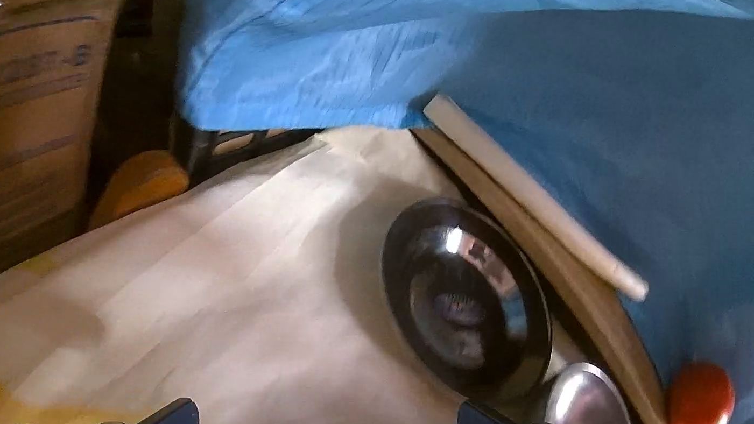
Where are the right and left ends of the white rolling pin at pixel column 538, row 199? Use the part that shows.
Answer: column 636, row 306 and column 426, row 106
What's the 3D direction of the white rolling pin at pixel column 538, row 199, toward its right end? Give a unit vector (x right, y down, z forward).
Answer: x=0.80, y=0.60, z=0.02
